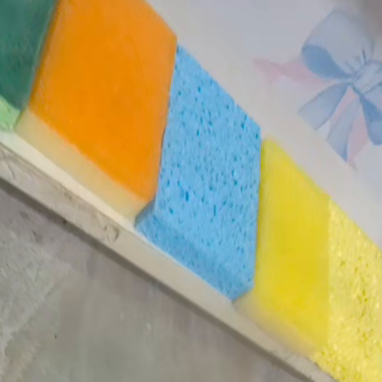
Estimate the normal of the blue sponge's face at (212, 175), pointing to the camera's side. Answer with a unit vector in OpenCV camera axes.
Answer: [0.67, -0.51, -0.54]
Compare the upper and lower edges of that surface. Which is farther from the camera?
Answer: upper
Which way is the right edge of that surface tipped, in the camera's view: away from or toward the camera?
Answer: away
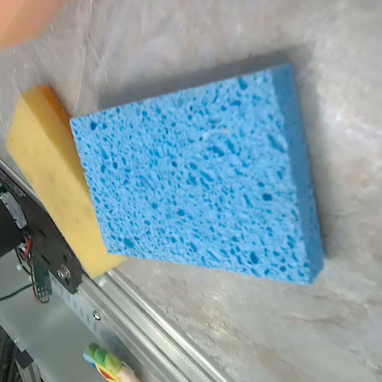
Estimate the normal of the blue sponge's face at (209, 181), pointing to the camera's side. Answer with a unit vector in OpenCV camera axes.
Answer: [-0.59, 0.38, -0.71]
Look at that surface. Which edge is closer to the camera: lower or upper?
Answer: upper
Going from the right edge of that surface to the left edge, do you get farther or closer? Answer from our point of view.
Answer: farther
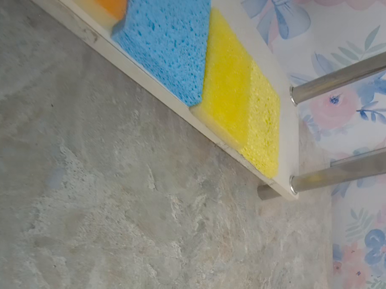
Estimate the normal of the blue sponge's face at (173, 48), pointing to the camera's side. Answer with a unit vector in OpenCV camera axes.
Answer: [0.70, -0.28, -0.65]
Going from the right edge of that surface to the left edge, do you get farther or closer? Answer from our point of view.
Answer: closer
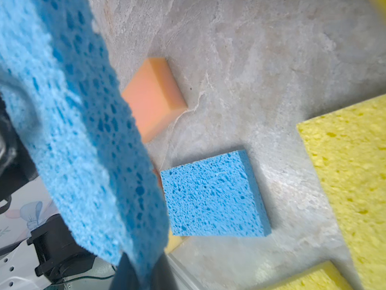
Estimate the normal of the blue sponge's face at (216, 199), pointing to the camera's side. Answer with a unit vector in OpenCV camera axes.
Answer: [-0.64, 0.10, -0.76]
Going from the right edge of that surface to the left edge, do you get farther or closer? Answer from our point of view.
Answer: farther
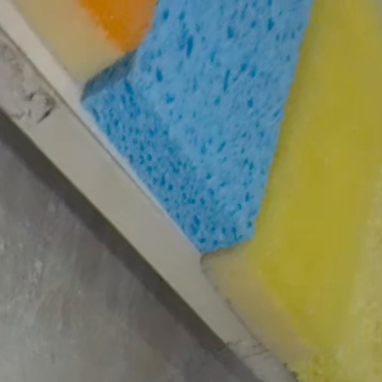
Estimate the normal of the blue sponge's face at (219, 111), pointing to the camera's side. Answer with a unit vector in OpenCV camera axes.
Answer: [0.86, -0.23, -0.46]
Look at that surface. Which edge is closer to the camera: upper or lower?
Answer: lower
